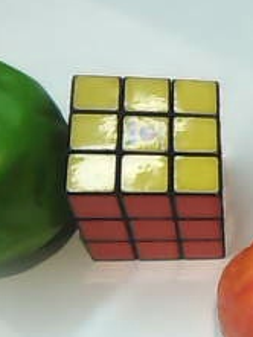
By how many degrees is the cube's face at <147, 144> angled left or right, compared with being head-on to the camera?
6° left
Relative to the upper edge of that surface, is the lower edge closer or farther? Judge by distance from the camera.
Closer
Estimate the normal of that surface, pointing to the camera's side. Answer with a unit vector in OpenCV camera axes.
[-0.11, -0.54, -0.83]
